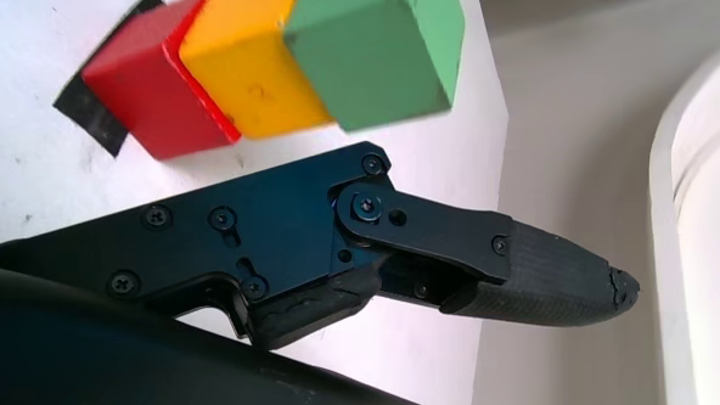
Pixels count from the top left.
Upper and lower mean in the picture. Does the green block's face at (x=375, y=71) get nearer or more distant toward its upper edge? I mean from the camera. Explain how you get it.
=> Normal (right, down, forward): x=-0.18, y=0.77, z=-0.61
Result: nearer
